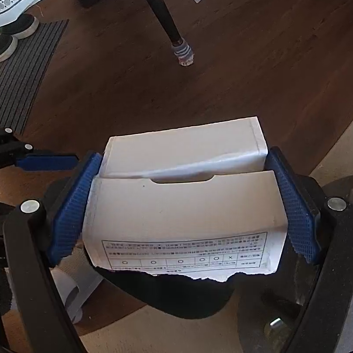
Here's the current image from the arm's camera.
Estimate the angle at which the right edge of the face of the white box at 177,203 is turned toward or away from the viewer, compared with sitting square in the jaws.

4 degrees toward the viewer

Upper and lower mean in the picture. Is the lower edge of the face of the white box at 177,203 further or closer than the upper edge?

closer

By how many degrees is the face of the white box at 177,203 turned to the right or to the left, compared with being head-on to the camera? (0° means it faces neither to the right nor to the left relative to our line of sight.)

5 degrees to the left

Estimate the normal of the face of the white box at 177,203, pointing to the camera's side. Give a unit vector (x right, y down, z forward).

(-0.08, -0.56, -0.82)

